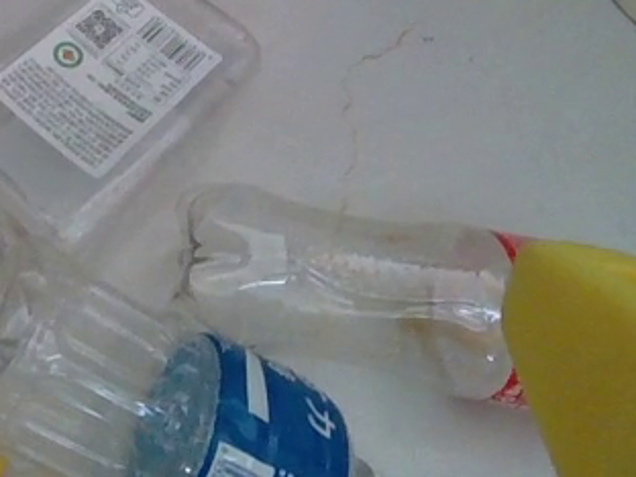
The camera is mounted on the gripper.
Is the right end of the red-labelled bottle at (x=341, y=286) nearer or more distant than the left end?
More distant
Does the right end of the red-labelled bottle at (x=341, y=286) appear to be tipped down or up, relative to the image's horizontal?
Down
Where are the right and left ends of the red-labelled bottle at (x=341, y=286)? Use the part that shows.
(x=531, y=334) and (x=176, y=244)
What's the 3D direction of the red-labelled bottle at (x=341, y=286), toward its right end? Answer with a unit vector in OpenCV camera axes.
x=0.92, y=0.20, z=0.35
